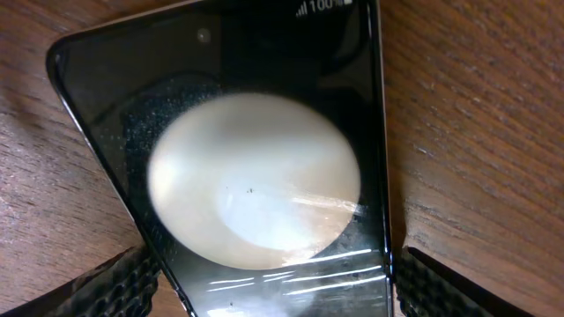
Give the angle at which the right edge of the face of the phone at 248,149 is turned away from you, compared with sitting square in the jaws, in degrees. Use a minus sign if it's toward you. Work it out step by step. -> Normal (right, down, forward): (0.01, 0.45, -0.89)
Line between the fingertips: (1.00, 0.01, 0.00)
Result: 1
